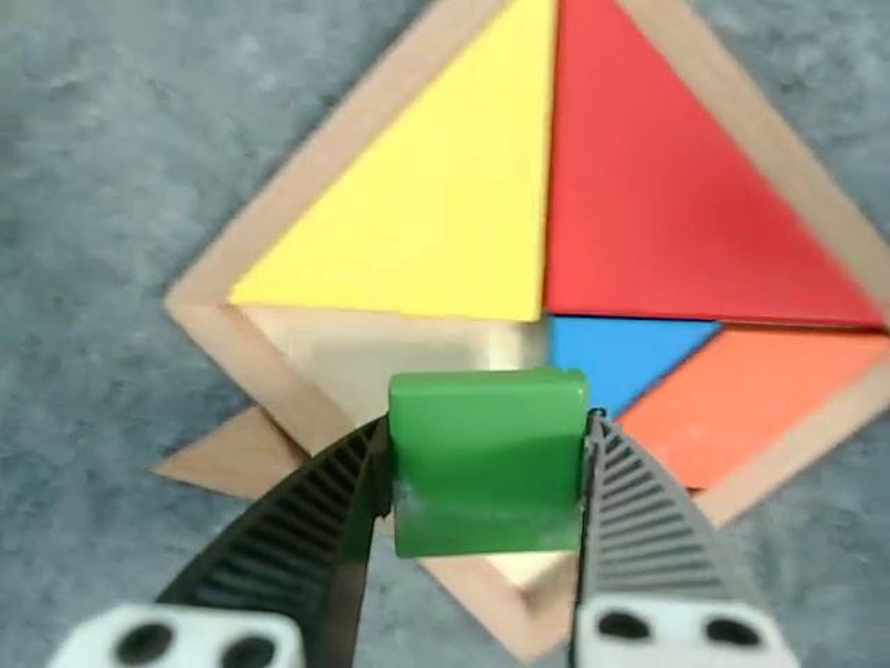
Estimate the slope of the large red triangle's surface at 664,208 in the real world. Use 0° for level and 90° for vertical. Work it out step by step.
Normal (right, down, forward): [-0.10, 0.22, -0.97]
Up: [-0.12, 0.23, -0.97]
Result: 1°.
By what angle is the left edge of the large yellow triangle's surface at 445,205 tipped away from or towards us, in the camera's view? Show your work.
Normal (right, down, forward): [-0.14, 0.24, -0.96]
Result: 8° away from us.
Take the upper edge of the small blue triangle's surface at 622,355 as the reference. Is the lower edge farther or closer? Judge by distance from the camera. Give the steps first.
Normal (right, down, forward): [-0.13, 0.26, -0.96]
Result: Farther.
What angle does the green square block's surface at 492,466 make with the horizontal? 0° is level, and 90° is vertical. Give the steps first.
Normal (right, down, forward): [-0.06, 0.29, -0.96]
Up: [-0.12, 0.23, -0.97]
Result: 5°.
